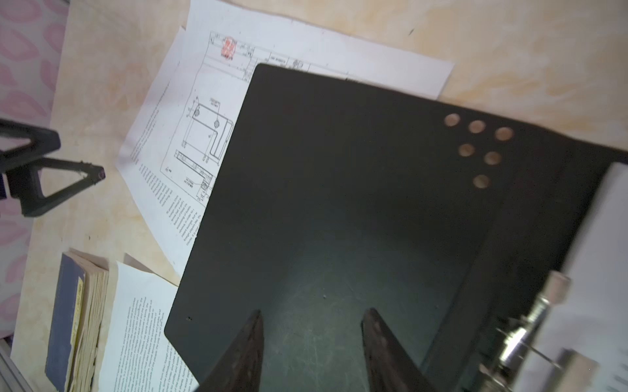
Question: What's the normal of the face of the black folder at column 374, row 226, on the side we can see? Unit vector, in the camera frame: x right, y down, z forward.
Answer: x=-0.41, y=-0.08, z=-0.91

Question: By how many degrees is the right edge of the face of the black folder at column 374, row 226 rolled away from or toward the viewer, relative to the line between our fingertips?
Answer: 25° toward.

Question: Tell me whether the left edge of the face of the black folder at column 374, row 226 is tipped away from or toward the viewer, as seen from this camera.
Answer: Away.

